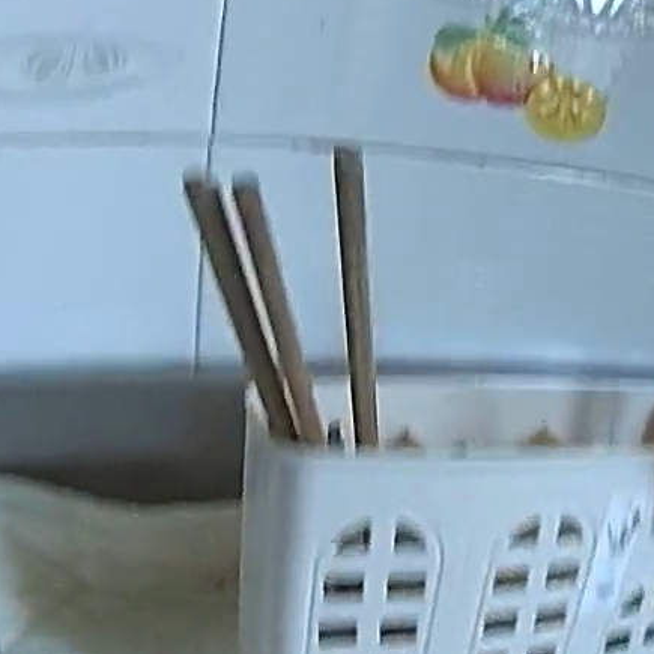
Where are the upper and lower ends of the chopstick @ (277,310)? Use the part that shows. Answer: (241,174) and (314,445)
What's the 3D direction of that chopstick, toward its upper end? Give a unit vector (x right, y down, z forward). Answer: (-0.19, -0.79, -0.58)
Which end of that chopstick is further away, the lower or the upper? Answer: lower
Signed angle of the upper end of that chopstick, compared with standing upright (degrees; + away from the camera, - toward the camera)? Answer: -20
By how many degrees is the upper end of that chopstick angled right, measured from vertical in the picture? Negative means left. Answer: -15
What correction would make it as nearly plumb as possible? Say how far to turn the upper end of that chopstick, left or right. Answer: turn it right by 17 deg
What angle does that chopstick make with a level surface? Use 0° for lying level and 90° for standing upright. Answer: 64 deg
